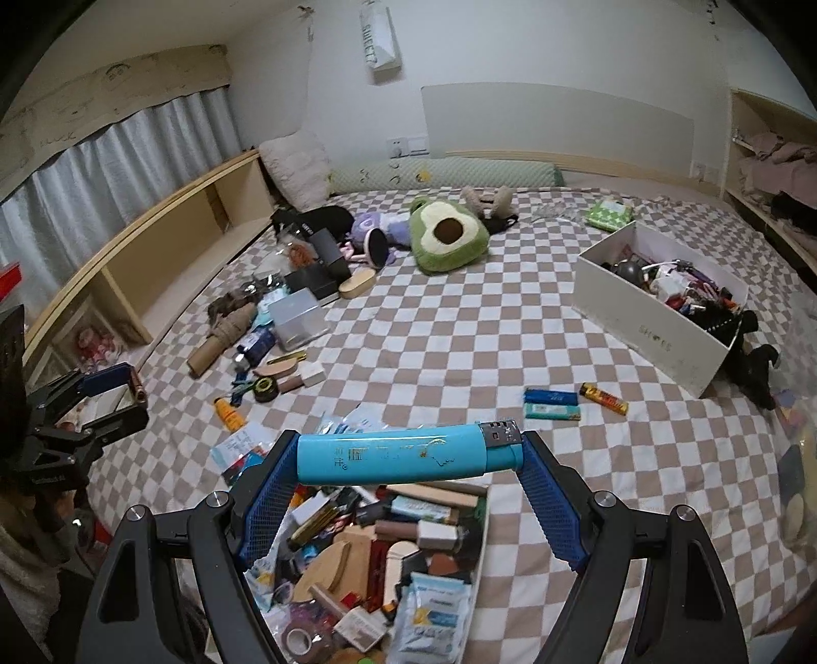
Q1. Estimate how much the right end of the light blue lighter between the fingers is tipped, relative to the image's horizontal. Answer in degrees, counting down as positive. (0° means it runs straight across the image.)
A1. -5

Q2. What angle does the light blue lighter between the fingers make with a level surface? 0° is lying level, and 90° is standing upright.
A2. 8 deg

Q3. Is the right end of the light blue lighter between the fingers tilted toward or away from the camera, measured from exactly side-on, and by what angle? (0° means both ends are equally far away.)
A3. 0 deg

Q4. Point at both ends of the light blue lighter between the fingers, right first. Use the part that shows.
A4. (521, 442) and (297, 462)

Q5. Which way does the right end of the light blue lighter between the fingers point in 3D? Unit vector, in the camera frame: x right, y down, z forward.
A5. x=1.00, y=-0.09, z=0.03

